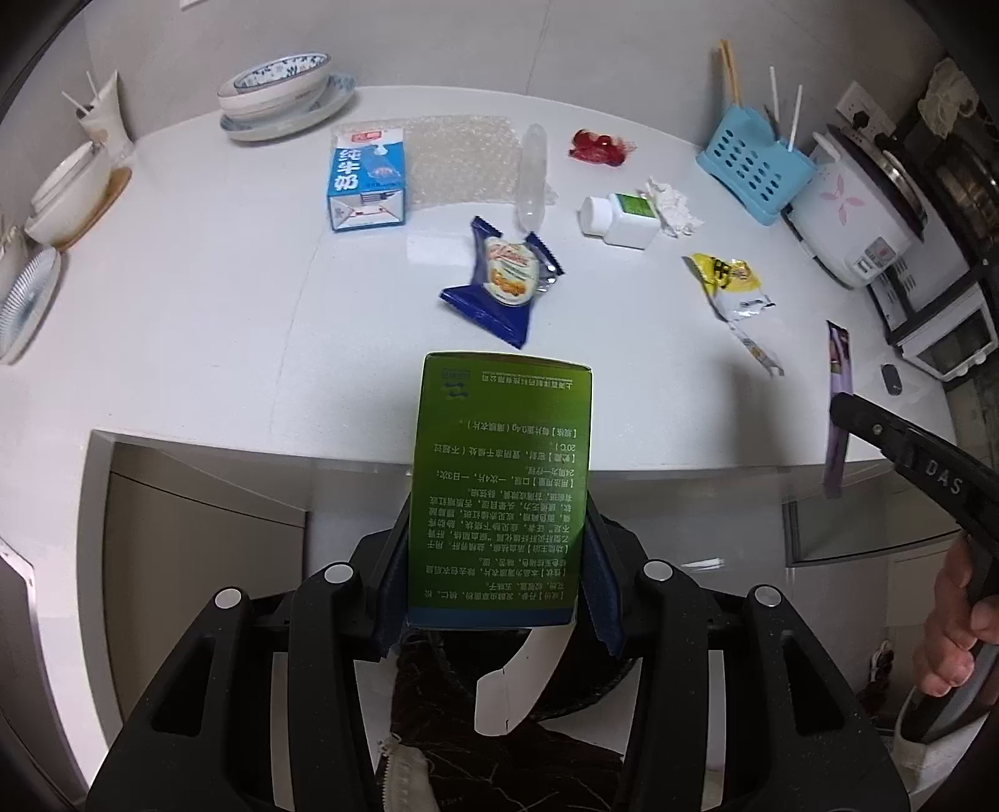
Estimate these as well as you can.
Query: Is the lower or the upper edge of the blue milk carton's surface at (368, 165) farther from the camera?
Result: the upper edge
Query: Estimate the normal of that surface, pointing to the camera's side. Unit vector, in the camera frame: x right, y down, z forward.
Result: (0.19, -0.36, -0.91)
